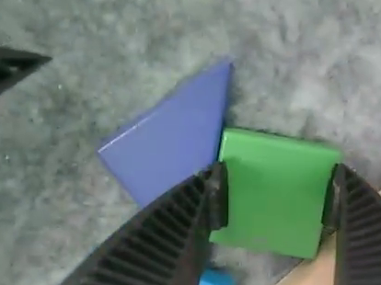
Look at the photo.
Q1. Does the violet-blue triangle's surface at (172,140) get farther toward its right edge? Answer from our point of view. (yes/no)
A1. No.

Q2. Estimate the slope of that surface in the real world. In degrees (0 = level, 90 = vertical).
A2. 1°.

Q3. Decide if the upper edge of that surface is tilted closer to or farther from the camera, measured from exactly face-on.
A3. Closer to the camera.

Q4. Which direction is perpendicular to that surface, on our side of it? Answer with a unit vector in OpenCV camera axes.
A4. (-0.10, 0.26, -0.96)

